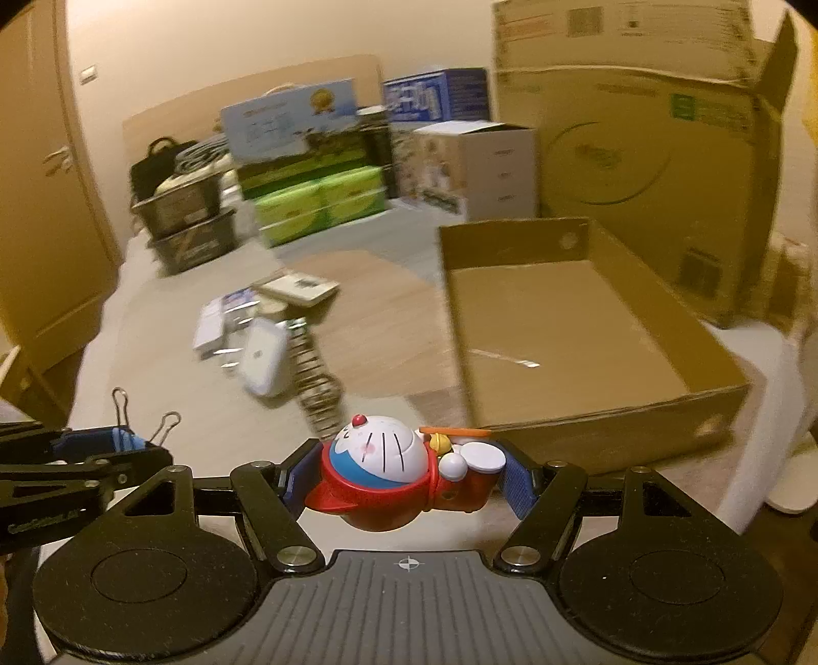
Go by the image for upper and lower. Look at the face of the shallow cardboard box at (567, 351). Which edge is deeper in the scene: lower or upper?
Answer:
upper
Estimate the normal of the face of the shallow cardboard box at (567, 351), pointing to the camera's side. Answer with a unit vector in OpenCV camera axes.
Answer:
[-0.13, -0.80, -0.58]
